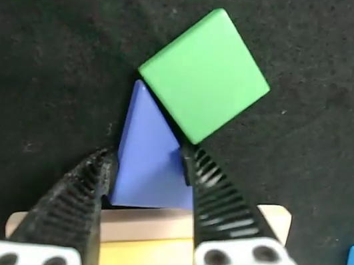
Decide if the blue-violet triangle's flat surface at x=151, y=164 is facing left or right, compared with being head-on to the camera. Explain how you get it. Normal (right, down, forward): x=0.36, y=0.35, z=-0.86
Result: Right.
